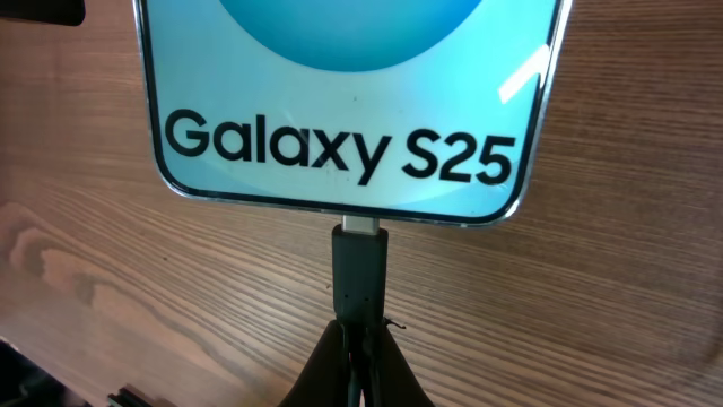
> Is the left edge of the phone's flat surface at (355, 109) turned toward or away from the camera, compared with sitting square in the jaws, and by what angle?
6 degrees away
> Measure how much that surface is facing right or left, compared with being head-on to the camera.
7 degrees left
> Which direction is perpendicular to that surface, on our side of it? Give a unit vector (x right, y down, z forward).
(-0.10, 0.30, -0.95)
